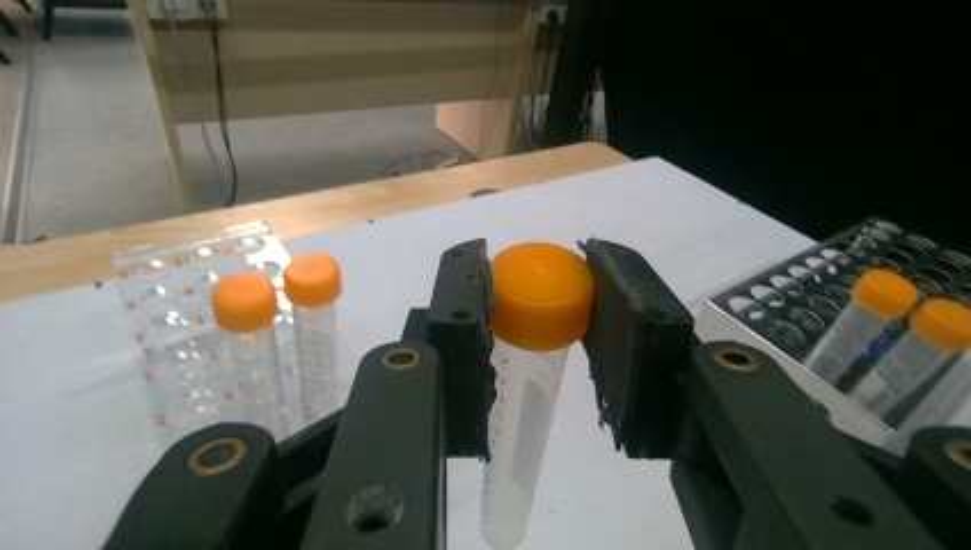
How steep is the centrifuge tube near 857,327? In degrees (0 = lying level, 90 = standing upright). 81 degrees.
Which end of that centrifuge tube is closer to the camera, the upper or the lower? Upper.
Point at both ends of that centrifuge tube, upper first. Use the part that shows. 901,277 and 816,375
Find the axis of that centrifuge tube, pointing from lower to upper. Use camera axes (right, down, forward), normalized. x=0.02, y=-0.71, z=-0.70
